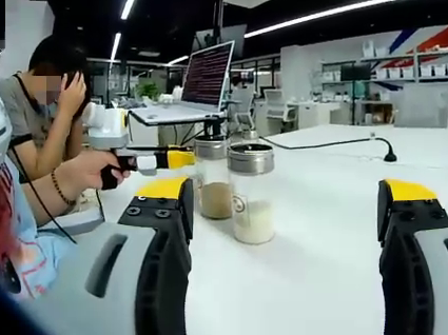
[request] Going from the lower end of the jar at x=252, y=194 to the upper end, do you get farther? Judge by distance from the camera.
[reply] no
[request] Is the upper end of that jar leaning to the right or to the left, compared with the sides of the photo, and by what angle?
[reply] left by 4°
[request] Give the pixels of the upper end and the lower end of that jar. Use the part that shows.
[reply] x=249, y=143 and x=256, y=244
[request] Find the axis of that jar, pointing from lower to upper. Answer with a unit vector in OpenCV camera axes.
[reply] x=-0.06, y=-0.94, z=-0.33
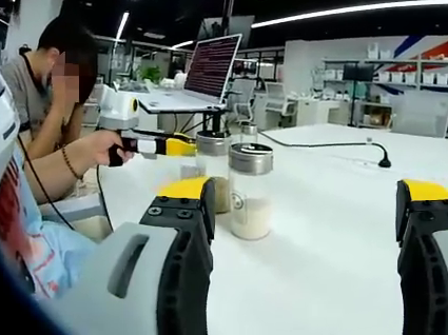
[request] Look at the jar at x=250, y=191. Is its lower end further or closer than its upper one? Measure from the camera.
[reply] further
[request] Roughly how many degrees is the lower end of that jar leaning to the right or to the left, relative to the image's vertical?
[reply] left by 1°
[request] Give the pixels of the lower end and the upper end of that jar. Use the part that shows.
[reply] x=250, y=239 and x=252, y=143
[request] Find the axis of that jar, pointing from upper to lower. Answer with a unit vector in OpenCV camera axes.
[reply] x=-0.03, y=0.93, z=0.38
